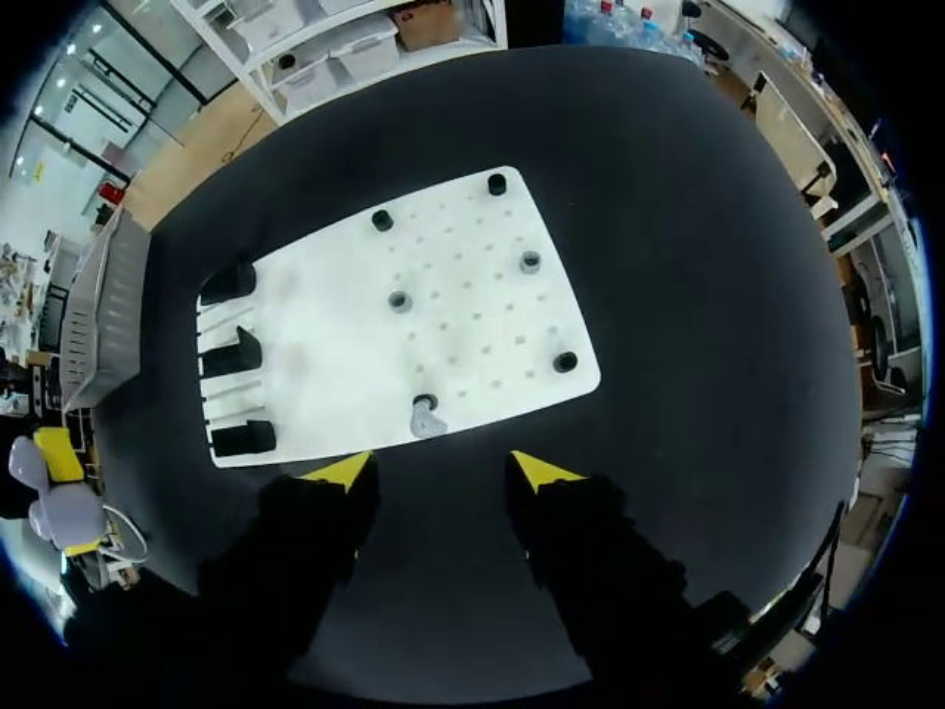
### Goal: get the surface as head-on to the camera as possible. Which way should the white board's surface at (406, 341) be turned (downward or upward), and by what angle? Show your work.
Normal (right, down, forward): (-0.08, -0.12, -0.99)
Result: Turn it 10° down

